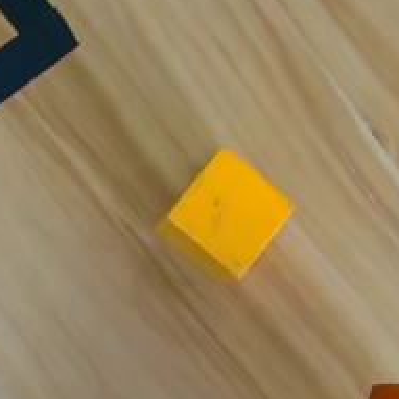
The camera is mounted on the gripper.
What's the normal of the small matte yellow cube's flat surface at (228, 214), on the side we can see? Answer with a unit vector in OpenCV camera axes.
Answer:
(0.23, -0.17, -0.96)
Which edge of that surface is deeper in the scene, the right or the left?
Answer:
the right edge
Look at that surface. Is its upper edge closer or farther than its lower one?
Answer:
farther
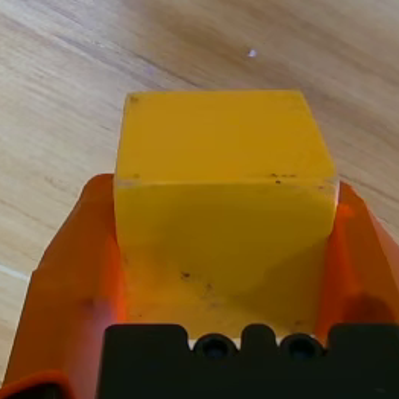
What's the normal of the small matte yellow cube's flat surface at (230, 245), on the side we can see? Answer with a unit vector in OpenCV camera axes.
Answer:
(0.04, 0.54, -0.84)
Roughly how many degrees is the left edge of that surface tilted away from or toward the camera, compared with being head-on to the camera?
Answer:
6 deg toward the camera
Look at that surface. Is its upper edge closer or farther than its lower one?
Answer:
closer
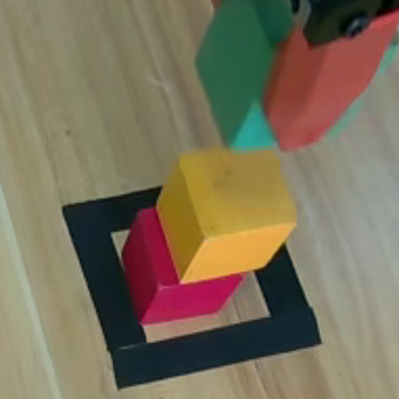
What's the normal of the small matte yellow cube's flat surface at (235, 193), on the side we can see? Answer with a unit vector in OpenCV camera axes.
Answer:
(0.32, -0.49, -0.81)
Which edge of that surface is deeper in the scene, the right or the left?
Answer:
the right edge
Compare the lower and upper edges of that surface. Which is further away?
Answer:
the upper edge
